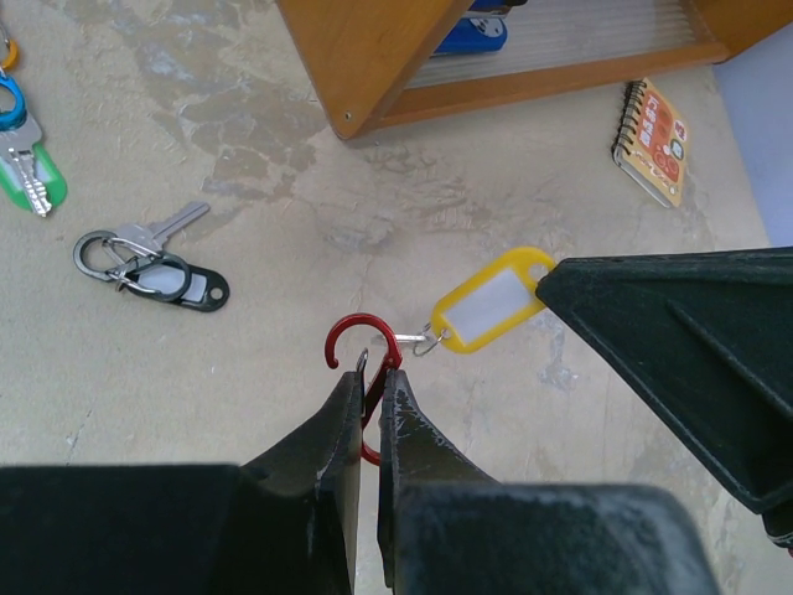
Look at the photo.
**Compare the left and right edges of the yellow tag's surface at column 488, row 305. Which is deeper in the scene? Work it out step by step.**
Normal (right, down, forward): [-0.38, 0.19, -0.91]
Result: the left edge

